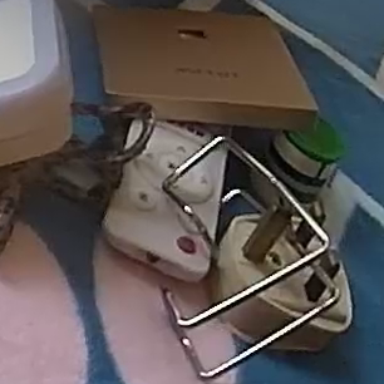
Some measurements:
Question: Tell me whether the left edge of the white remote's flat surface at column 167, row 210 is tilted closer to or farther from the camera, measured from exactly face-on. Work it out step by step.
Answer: Normal (right, down, forward): [0.41, -0.66, -0.63]
Result: Closer to the camera.

